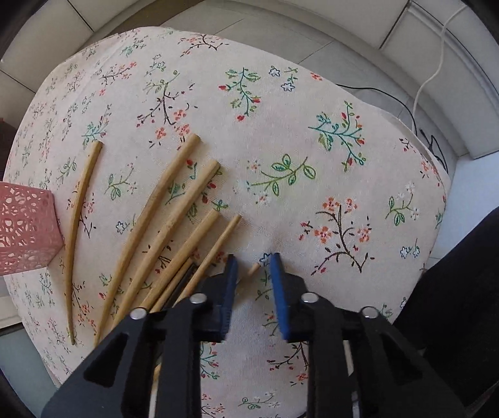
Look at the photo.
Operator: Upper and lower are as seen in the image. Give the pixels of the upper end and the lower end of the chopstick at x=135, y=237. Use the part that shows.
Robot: x=197, y=135 and x=96, y=346
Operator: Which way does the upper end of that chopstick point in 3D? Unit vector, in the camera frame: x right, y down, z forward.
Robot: [0.54, -0.84, 0.05]
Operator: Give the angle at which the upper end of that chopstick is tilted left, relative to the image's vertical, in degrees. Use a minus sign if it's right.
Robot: -26
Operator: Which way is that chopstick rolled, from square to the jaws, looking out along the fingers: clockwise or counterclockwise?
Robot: Clockwise
